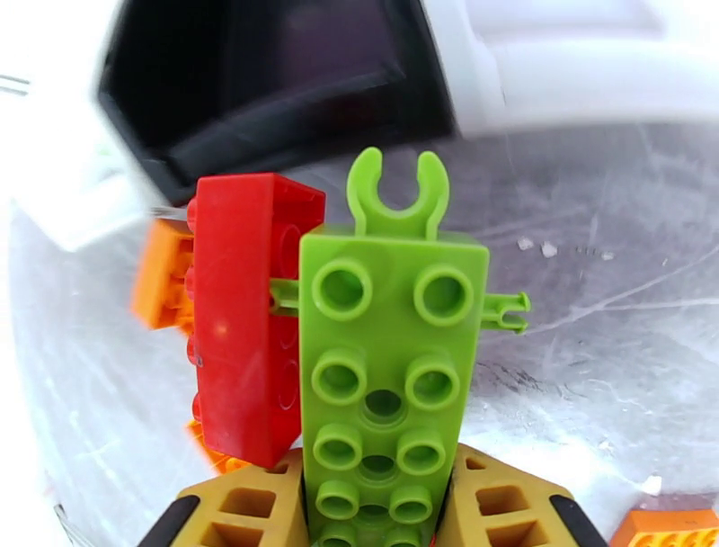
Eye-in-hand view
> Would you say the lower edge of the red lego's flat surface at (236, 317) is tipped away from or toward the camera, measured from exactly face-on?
Away.
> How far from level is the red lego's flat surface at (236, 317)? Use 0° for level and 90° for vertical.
11°.
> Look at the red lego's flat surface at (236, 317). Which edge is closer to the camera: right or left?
Right.
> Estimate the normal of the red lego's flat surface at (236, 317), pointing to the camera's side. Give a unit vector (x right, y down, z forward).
(-0.17, 0.07, -0.98)
